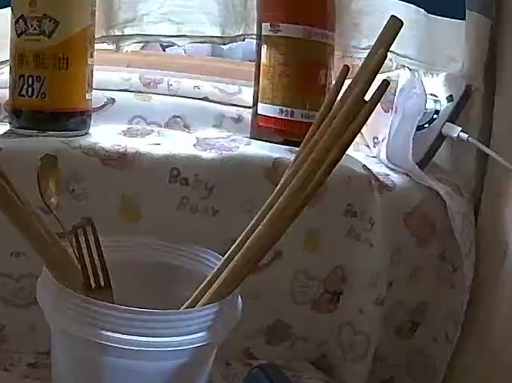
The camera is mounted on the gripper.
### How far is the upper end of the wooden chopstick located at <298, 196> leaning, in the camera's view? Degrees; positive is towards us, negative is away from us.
-7

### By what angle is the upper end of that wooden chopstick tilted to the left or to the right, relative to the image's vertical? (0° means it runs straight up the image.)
To the right by 37°.

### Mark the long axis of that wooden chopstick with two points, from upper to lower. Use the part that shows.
<382, 76> and <203, 310>

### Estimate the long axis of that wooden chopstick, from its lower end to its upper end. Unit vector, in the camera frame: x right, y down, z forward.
[0.63, -0.78, 0.05]

